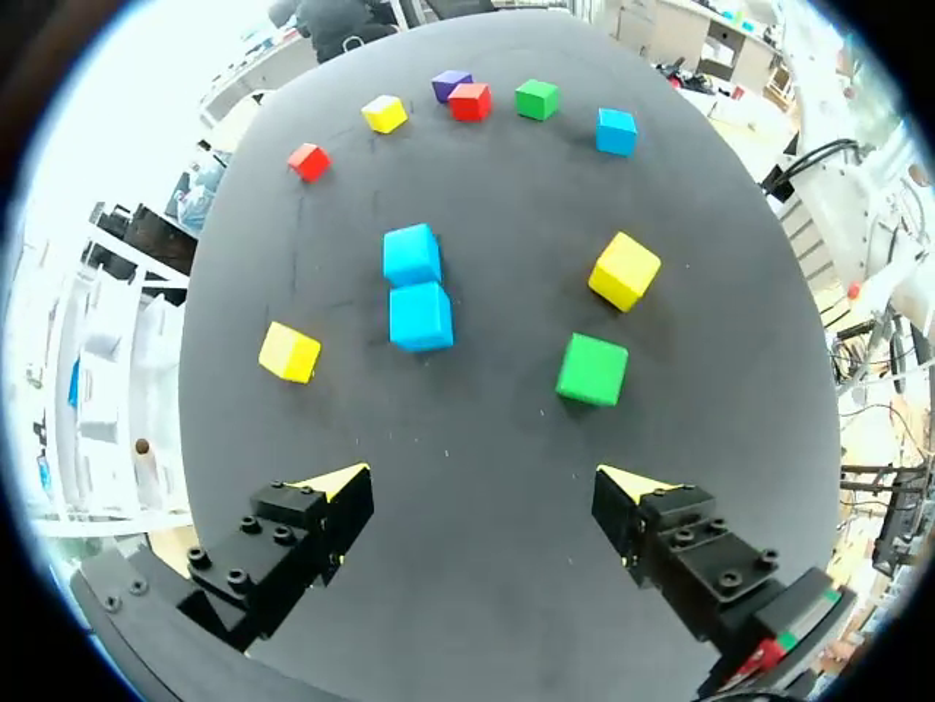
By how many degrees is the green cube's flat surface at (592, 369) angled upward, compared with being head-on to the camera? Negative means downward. 9
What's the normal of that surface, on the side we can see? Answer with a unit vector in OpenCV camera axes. x=-0.20, y=-0.21, z=-0.96
